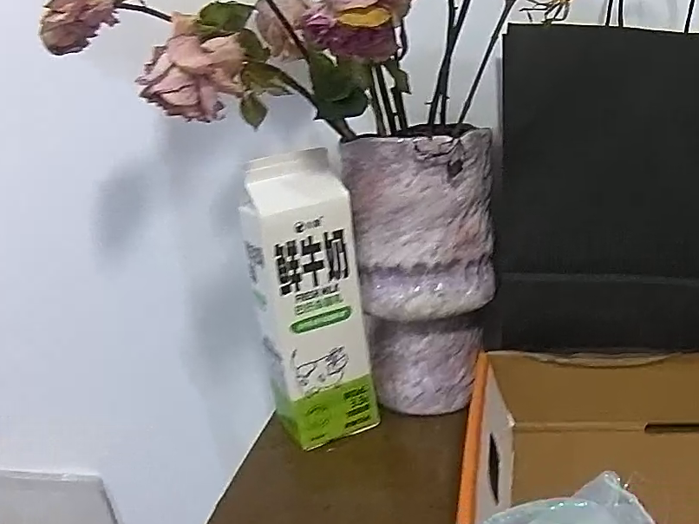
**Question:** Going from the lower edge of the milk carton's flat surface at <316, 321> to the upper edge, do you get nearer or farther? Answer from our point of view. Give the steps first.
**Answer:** Normal (right, down, forward): [0.37, 0.18, -0.91]
Result: nearer

